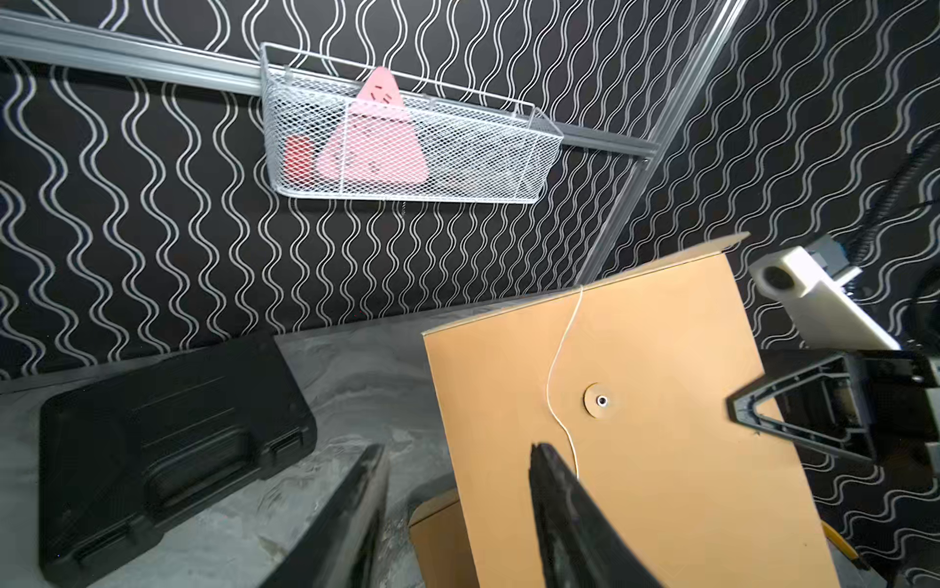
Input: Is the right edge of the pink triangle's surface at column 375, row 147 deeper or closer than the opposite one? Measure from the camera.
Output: Deeper.
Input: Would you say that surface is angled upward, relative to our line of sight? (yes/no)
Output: No.
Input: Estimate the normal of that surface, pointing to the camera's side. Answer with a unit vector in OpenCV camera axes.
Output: (0.49, 0.61, -0.62)
